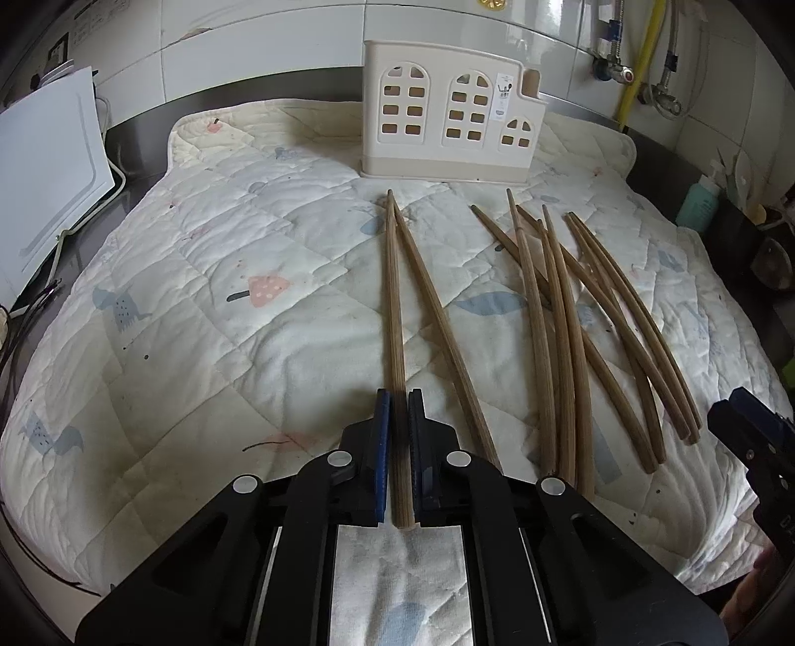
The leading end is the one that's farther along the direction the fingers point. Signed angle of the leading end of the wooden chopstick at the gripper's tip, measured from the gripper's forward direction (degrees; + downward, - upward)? -33
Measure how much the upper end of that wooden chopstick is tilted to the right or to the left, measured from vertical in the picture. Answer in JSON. {"direction": "left", "degrees": 3}
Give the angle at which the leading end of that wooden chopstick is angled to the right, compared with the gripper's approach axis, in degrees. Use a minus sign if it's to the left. -3
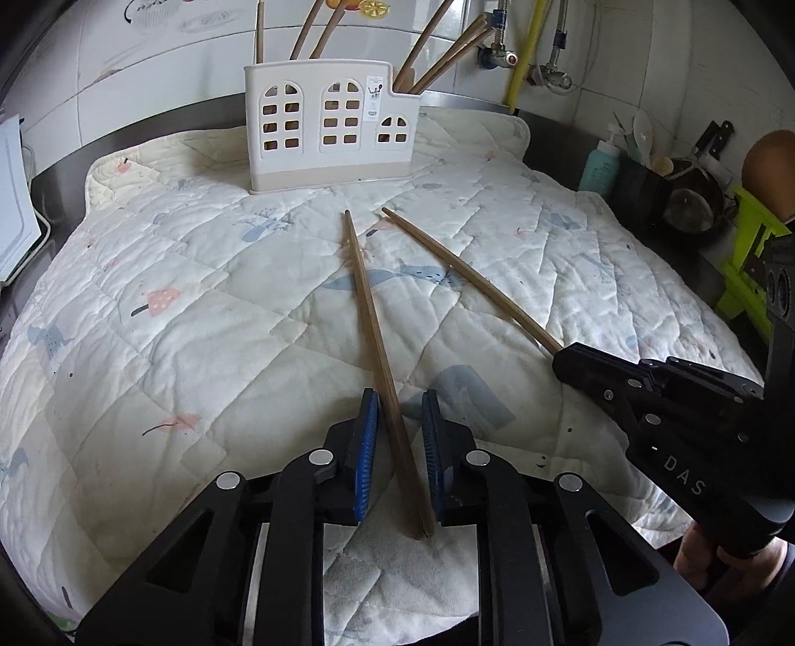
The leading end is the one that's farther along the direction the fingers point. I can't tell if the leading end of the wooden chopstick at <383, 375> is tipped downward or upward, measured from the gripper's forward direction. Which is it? up
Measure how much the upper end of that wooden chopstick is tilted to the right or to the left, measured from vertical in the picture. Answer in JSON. {"direction": "left", "degrees": 13}
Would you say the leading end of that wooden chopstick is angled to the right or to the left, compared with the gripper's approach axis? left
